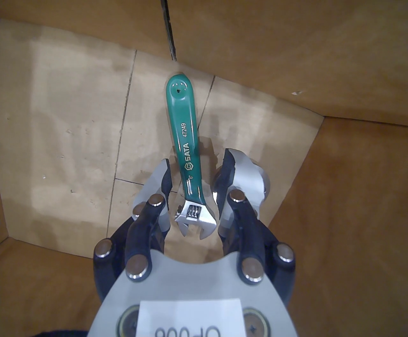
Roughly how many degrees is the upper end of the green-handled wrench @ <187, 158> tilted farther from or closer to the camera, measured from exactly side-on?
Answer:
23 degrees closer to the camera.
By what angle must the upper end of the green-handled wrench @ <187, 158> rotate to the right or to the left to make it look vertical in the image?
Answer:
Turn it 7 degrees to the right.
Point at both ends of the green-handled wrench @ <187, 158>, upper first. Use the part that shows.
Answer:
<177, 74> and <197, 239>
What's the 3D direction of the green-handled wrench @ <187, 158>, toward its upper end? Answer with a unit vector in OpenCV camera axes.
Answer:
[-0.08, -0.93, -0.37]
